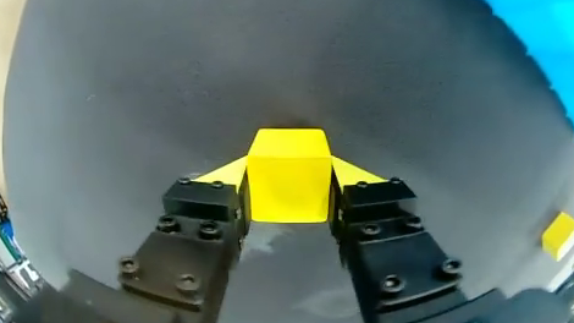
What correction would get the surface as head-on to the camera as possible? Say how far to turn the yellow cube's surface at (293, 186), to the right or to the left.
turn it to the right by 2°
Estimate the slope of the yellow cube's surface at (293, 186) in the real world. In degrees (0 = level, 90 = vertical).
3°
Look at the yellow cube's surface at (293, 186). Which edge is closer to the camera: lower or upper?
the upper edge
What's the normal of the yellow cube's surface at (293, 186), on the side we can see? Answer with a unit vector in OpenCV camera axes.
x=-0.06, y=0.42, z=-0.90
